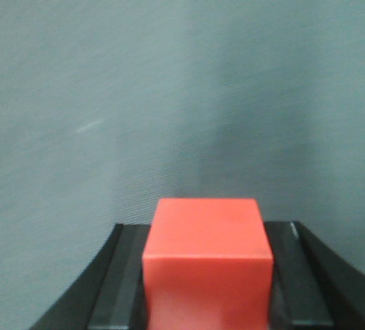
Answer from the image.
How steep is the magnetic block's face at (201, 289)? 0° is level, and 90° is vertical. 30 deg
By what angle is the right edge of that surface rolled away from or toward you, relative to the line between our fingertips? away by 3 deg
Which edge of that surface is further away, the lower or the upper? lower
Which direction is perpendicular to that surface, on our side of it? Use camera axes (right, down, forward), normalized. (0.00, 0.33, -0.94)
